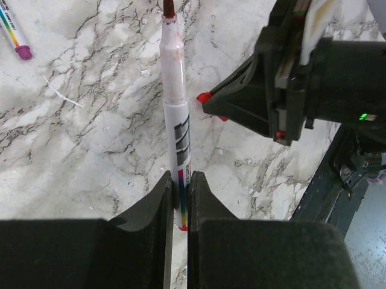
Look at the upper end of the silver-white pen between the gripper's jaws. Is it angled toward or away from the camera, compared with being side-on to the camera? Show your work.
Ends: upper [169, 0]; lower [184, 231]
Axis, lower to upper (right, down, forward): [-0.01, -0.77, -0.64]
Result: toward the camera
